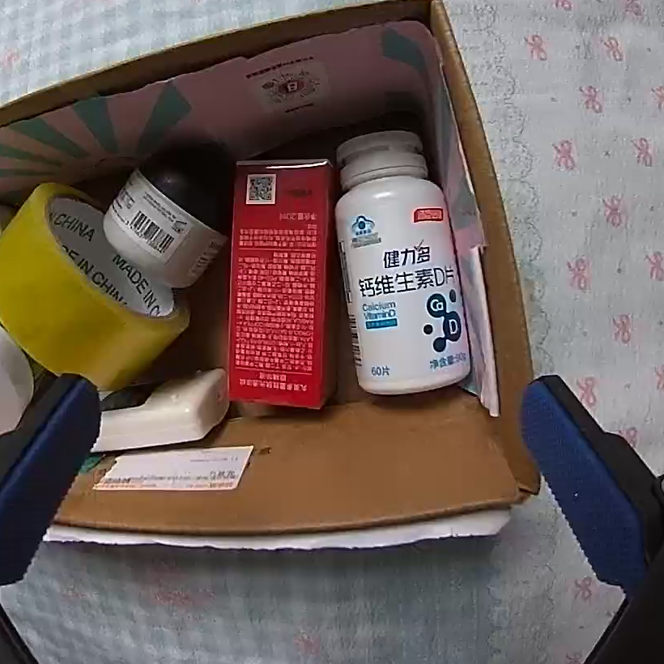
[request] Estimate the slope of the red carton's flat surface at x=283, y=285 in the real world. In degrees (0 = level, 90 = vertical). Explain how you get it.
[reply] Normal (right, down, forward): (-0.15, 0.13, -0.98)
Up: (-0.14, 0.10, -0.98)
Result: 2°
